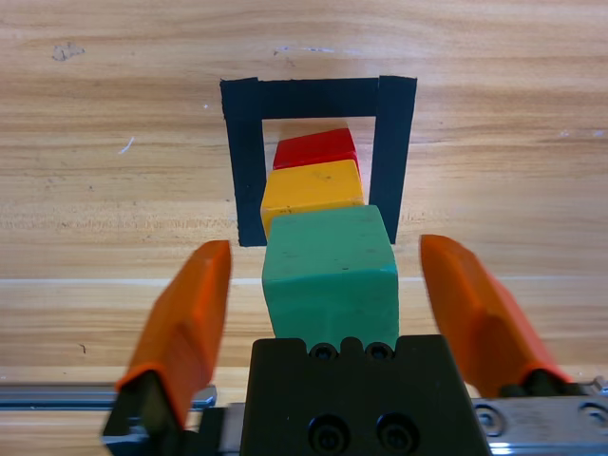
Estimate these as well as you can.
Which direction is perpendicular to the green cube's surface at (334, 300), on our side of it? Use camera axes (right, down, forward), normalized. [0.02, 0.48, -0.88]
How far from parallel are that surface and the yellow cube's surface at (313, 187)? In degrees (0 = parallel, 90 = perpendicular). 86°
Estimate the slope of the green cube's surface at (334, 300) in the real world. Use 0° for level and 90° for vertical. 2°
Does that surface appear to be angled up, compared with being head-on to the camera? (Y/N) N
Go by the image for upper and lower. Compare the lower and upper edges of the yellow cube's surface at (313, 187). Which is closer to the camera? lower
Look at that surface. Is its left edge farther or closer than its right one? farther
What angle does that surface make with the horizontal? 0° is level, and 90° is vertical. 87°
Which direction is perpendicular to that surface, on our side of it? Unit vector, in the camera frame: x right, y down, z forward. [-0.15, -0.83, -0.54]
